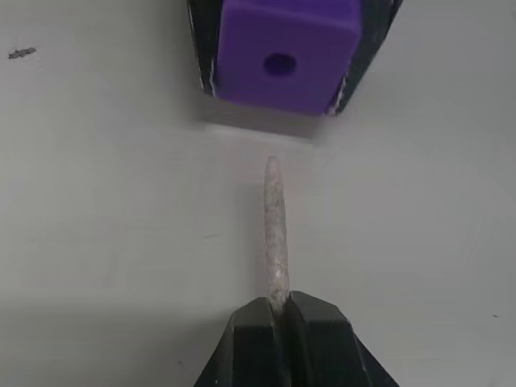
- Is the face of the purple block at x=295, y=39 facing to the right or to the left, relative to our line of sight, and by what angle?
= to the left by 1°
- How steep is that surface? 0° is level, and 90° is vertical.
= 78°
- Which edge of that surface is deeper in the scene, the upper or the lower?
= the lower edge
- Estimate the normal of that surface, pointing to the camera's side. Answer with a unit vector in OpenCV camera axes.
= x=-0.07, y=0.78, z=-0.63
